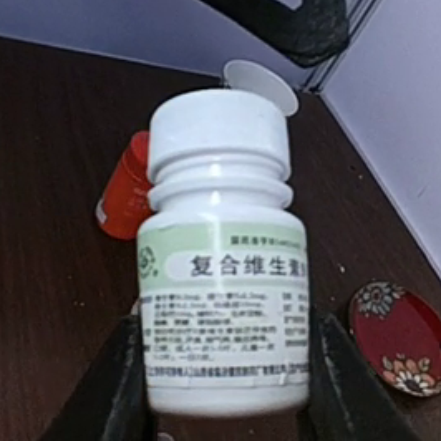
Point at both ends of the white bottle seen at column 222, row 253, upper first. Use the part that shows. column 220, row 90 and column 225, row 417
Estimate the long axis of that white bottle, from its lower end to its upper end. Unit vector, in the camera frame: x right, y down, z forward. [-0.01, -0.96, 0.28]
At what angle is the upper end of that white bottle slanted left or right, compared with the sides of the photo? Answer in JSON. {"direction": "left", "degrees": 1}
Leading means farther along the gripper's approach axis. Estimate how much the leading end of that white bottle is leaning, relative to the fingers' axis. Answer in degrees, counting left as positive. 0
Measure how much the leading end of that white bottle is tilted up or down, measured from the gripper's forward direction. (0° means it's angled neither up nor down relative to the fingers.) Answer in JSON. {"direction": "up", "degrees": 32}
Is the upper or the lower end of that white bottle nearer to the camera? lower
